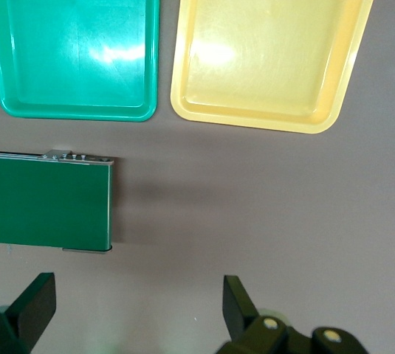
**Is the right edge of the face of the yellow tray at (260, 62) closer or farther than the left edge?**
Farther.

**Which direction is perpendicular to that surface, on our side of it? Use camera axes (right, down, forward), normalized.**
x=0.09, y=0.31, z=-0.95

